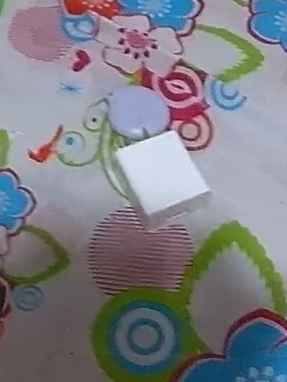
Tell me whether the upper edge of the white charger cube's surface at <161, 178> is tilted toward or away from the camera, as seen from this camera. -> Away
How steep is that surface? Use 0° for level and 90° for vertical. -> 1°
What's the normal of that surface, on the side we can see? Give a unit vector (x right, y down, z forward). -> x=0.02, y=-0.48, z=-0.88
